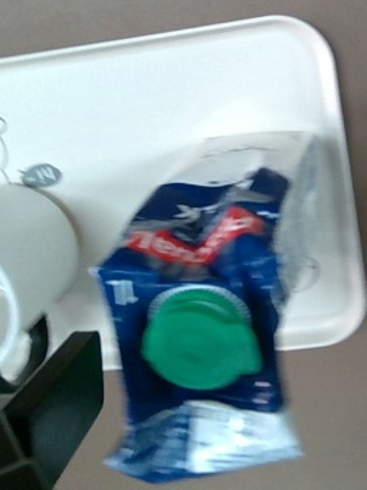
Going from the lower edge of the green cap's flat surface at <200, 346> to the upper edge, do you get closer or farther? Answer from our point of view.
closer
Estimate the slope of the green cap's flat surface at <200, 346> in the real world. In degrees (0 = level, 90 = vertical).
5 degrees
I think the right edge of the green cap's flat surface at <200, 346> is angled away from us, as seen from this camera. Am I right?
no
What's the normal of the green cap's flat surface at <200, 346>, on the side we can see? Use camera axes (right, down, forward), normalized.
(-0.30, 0.44, -0.85)
